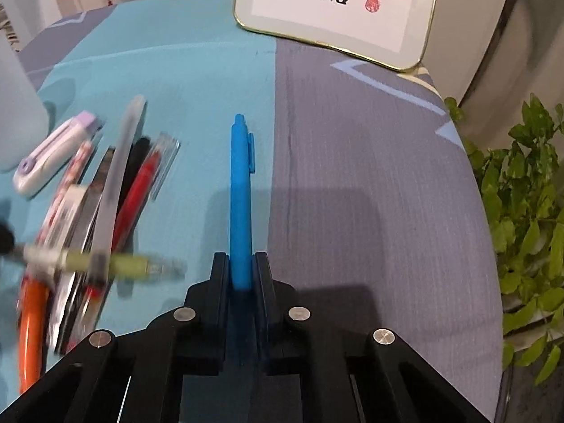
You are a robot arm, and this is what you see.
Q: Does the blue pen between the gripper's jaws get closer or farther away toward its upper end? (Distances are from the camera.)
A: farther away
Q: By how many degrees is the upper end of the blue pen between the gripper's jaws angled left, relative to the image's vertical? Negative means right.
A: -1
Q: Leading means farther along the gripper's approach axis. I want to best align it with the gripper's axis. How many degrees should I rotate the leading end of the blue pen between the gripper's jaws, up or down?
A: turn it down by 41 deg
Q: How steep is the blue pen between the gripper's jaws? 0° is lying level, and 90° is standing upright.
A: 3 deg
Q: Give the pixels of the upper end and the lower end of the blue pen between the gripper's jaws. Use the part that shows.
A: (242, 114) and (239, 290)
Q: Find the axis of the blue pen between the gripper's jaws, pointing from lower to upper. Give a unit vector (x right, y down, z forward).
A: x=-0.06, y=-0.87, z=0.49
